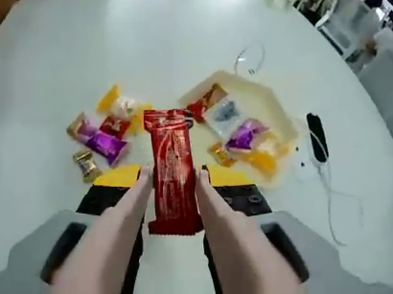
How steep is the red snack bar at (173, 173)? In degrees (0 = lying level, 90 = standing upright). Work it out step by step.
Ends: upper (167, 110); lower (179, 236)
Axis, lower to upper (right, down, forward): x=-0.15, y=-0.91, z=0.38
Up: x=0.30, y=-0.38, z=-0.88
Result: 2°.

